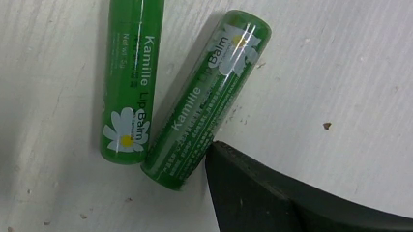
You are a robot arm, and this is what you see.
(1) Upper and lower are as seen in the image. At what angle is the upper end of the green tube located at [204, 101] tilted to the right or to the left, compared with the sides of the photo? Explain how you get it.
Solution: Ends: upper [253, 15]; lower [158, 182]
Result: to the right by 29°
